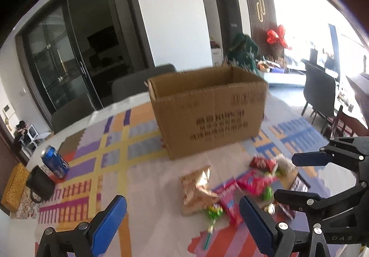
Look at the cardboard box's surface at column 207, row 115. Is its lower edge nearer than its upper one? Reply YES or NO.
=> NO
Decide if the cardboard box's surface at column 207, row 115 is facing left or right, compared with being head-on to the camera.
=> Right
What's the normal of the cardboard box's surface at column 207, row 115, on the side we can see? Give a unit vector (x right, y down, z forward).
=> (0.23, 0.59, -0.78)
